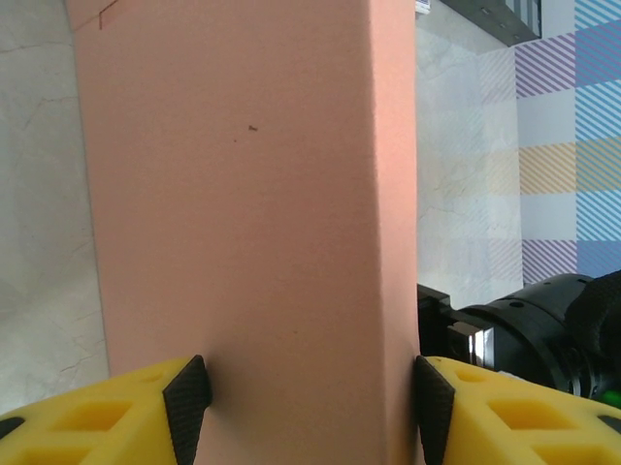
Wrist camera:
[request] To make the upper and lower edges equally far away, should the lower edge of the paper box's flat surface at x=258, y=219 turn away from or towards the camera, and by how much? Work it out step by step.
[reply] Normal (right, down, forward): x=-0.53, y=0.11, z=-0.84
Result: turn it 6 degrees towards the camera
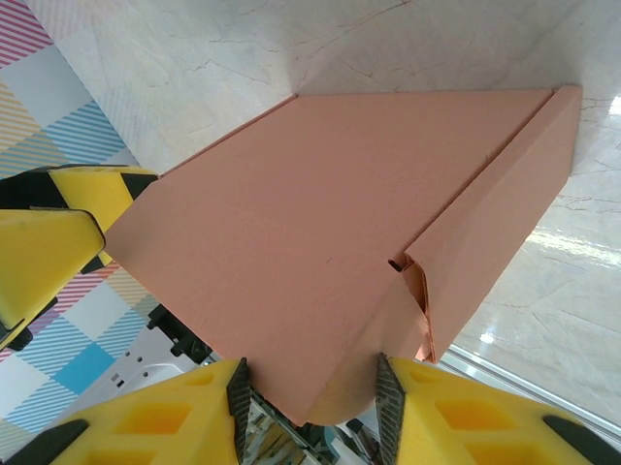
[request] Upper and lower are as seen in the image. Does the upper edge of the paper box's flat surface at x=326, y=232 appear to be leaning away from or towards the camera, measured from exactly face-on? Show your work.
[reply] Normal (right, down, forward): x=-0.32, y=-0.73, z=-0.61
Result: away
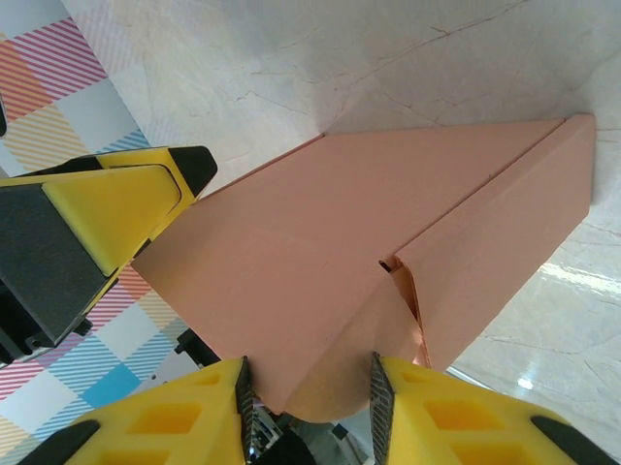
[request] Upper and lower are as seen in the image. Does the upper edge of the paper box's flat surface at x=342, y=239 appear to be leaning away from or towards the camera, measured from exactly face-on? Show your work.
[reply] Normal (right, down, forward): x=-0.33, y=-0.82, z=-0.46
Result: away
